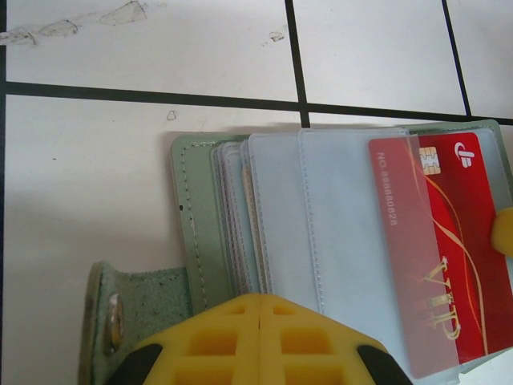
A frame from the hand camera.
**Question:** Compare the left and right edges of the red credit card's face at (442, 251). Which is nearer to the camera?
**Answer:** Left.

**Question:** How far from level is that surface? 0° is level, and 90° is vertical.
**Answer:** 5°.

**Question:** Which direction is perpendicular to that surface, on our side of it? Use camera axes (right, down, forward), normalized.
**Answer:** (0.29, -0.15, -0.94)

